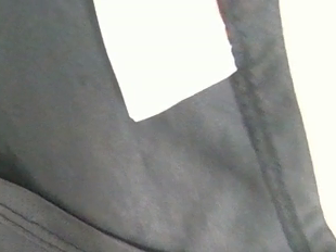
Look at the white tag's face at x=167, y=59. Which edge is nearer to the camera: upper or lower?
Upper.
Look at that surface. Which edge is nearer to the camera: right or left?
Left.
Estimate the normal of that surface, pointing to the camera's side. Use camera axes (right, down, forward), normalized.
x=0.25, y=0.45, z=-0.86
